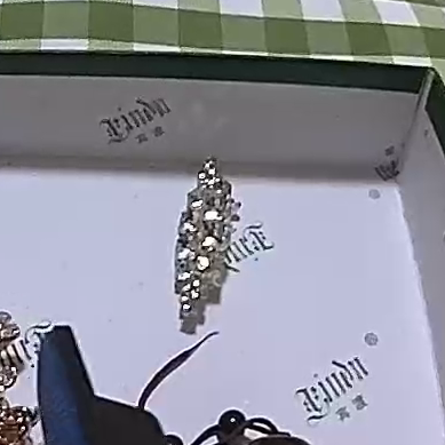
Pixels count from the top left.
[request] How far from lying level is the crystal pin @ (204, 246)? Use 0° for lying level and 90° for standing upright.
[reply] 6°
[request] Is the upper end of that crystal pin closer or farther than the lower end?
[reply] farther
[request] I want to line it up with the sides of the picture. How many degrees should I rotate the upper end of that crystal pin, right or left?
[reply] turn it left by 9°
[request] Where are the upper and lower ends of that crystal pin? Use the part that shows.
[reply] (216, 159) and (189, 332)
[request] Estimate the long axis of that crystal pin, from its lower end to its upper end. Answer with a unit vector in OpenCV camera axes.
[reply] [0.11, -0.84, 0.54]
